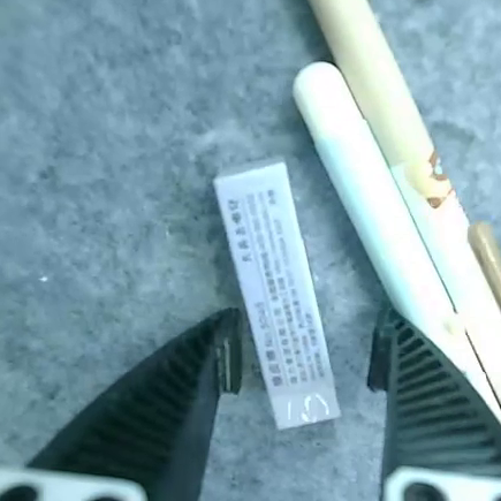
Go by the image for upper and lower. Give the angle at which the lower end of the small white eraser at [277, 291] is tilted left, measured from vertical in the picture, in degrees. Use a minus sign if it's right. -13
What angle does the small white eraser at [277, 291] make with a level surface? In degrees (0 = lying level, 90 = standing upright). 3 degrees
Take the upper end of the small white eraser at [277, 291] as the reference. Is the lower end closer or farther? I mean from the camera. farther
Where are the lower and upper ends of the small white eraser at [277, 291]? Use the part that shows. [308, 425] and [248, 166]
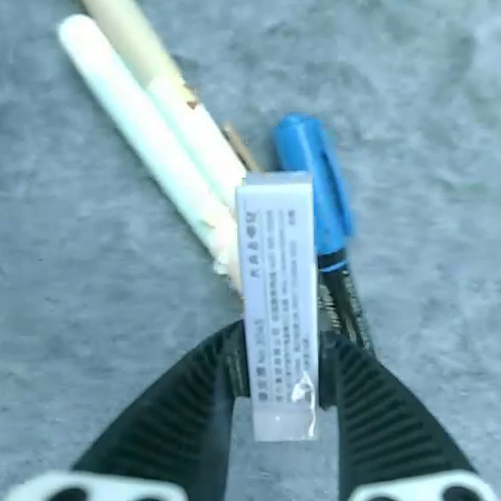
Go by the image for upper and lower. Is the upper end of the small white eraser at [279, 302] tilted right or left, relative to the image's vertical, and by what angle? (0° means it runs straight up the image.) left by 3 degrees
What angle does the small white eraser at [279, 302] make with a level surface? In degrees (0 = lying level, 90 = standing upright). 3 degrees
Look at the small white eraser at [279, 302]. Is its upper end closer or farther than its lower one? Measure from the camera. closer
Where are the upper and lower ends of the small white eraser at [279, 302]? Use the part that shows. [271, 173] and [286, 441]
